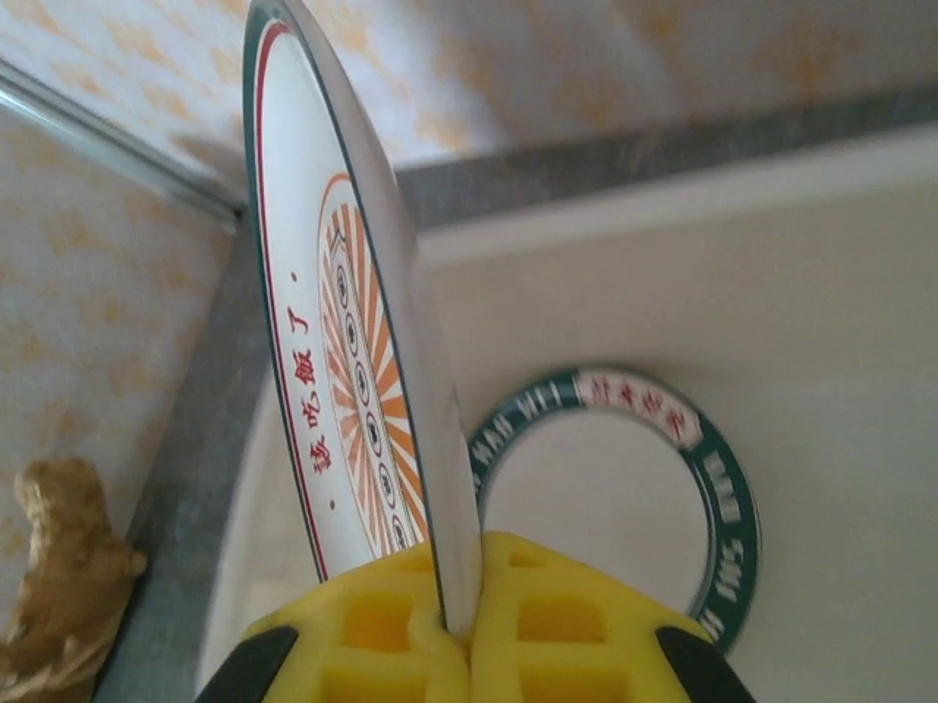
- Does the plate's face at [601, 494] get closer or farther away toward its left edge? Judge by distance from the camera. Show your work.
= Normal (right, down, forward): [-0.57, -0.26, -0.78]
Result: Farther away.
